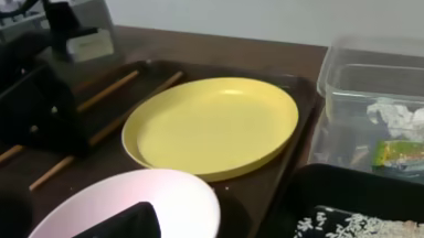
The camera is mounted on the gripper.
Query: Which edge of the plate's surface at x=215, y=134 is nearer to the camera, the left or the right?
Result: Right
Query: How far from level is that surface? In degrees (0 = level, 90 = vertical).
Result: 1°
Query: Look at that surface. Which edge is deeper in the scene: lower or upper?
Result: Upper
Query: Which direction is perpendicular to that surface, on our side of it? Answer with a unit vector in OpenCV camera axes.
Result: (-0.14, -0.82, -0.55)
